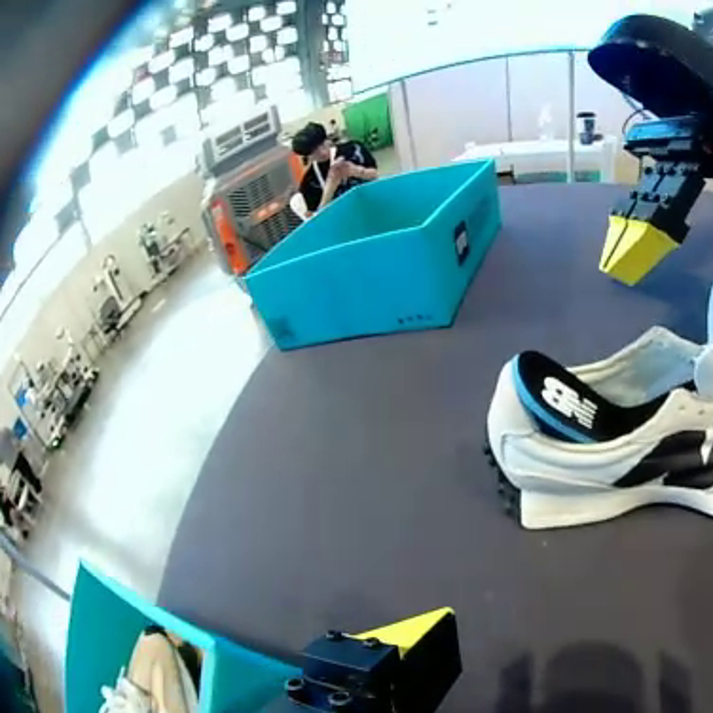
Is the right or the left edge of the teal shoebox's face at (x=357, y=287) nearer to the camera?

right

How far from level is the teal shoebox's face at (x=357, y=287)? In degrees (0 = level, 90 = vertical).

88 deg

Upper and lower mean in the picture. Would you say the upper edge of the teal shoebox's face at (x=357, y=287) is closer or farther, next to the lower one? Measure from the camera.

closer

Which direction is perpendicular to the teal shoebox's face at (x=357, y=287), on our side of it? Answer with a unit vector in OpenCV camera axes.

x=-0.36, y=0.67, z=-0.65

